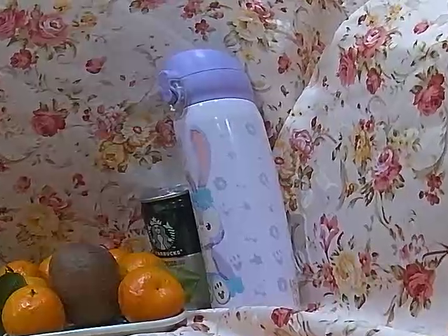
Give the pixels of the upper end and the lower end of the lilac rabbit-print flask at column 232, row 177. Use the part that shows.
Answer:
column 198, row 47 and column 253, row 310
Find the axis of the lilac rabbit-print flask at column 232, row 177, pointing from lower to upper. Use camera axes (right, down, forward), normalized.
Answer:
[-0.16, -0.97, 0.16]
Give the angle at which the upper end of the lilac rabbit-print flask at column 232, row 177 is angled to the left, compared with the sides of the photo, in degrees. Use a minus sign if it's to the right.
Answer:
12
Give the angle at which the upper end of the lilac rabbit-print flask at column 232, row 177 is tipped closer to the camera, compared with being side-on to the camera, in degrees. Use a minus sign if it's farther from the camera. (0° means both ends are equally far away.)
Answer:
-8
